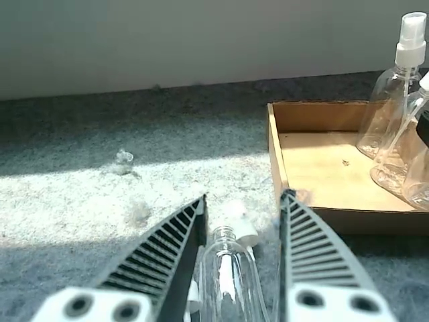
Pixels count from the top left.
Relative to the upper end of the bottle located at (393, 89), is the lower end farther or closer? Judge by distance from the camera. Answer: Farther
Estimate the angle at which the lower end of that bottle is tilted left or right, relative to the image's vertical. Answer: Left by 26°
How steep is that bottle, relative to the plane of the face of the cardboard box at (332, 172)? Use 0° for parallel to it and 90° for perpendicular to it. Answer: 88°
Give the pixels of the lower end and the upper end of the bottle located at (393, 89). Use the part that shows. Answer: (361, 154) and (428, 14)
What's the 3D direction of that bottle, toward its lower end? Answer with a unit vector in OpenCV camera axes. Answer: (-0.02, 0.71, 0.70)
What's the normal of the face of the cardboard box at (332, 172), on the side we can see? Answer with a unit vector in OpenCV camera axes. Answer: (-0.02, -0.72, -0.70)
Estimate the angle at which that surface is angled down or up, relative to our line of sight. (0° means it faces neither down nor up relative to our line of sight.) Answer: Up by 46°
